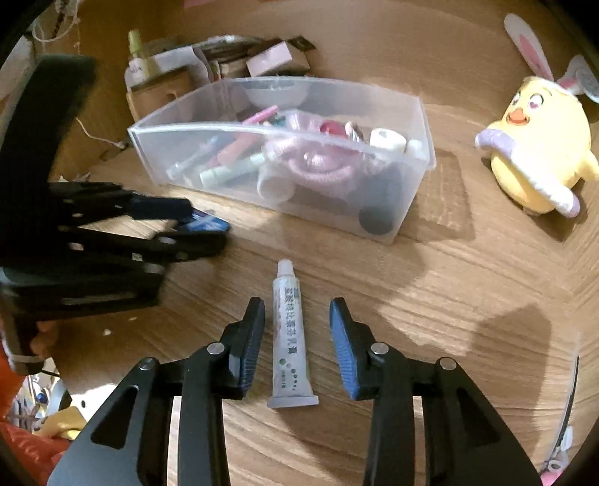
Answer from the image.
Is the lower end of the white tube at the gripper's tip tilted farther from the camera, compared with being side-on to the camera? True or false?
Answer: False.
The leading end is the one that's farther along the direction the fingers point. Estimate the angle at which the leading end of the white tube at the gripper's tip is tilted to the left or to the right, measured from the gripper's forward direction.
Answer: To the left by 5°.
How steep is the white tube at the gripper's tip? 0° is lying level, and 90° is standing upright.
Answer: 2°.
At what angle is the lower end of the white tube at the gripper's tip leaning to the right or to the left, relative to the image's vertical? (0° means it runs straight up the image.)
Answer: To the right by 4°.
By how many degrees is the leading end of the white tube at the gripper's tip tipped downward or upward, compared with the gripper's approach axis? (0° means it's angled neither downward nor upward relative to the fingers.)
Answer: Upward by 35°.
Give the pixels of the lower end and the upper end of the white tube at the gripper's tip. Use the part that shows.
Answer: <294, 407> and <284, 258>
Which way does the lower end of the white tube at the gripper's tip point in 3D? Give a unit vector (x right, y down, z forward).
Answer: (0.08, 0.75, -0.65)
